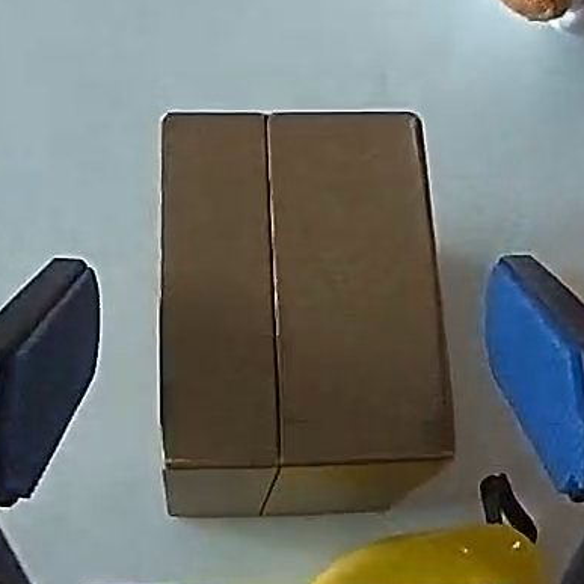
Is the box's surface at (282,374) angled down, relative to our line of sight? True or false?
false
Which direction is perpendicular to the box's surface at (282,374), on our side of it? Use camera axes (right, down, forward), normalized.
(-0.01, -0.39, -0.92)
